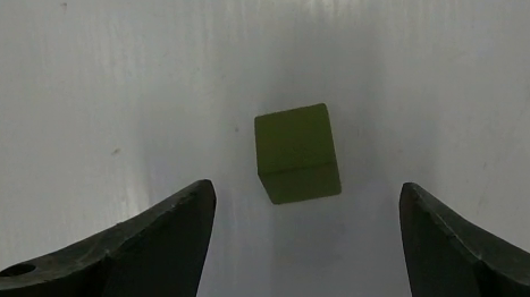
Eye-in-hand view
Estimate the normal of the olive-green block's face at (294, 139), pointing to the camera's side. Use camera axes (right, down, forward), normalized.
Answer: x=-0.22, y=-0.48, z=-0.85
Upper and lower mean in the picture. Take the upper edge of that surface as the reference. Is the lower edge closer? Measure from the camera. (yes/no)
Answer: yes
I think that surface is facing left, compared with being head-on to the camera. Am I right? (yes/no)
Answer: yes
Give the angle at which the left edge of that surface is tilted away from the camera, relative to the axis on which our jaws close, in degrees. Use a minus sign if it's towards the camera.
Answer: 6
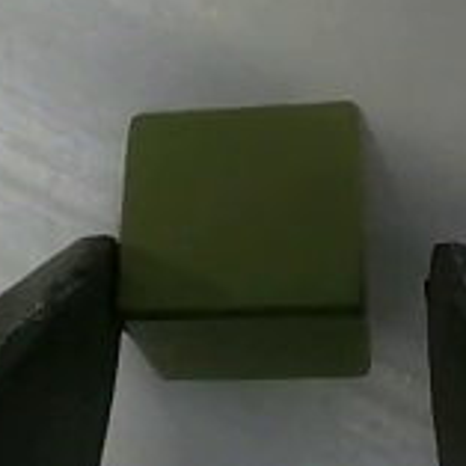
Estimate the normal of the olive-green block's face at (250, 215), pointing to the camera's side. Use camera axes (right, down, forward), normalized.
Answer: x=-0.16, y=-0.25, z=-0.96
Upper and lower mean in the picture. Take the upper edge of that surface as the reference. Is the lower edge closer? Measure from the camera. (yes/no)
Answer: yes
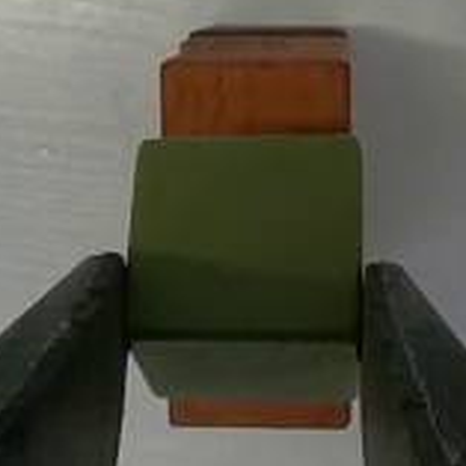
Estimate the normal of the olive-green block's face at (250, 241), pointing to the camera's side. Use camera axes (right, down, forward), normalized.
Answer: x=-0.02, y=-0.34, z=-0.94
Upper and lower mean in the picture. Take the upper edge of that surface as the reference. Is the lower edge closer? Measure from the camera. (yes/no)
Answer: yes
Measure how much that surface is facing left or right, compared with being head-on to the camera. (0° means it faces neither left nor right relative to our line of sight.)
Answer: 0°
